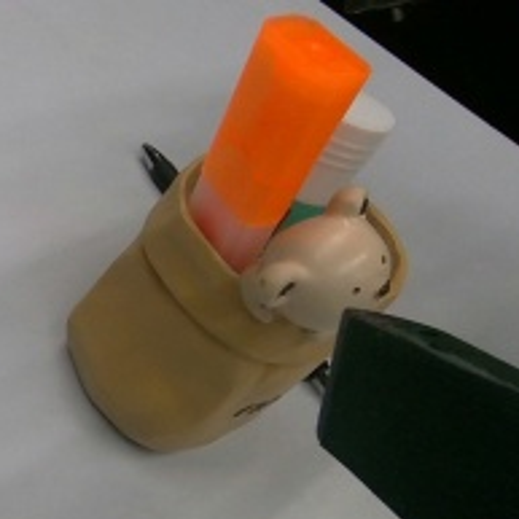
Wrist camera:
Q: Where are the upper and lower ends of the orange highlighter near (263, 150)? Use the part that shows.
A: (329, 23) and (207, 259)
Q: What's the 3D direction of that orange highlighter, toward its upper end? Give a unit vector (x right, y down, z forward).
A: (0.38, -0.67, -0.64)
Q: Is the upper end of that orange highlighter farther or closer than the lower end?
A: closer
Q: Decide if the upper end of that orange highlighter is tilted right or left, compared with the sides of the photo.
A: right
